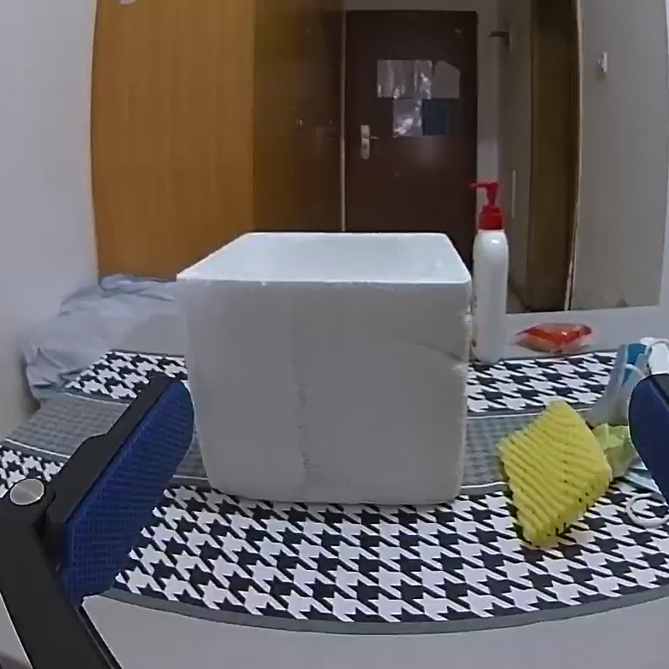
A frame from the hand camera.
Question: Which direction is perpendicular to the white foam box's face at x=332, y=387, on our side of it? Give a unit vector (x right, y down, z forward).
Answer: [-0.10, 0.35, -0.93]

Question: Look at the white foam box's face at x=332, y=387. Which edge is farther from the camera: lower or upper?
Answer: The lower edge.

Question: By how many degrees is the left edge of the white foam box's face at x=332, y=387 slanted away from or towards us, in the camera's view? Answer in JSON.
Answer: {"direction": "away", "degrees": 6}

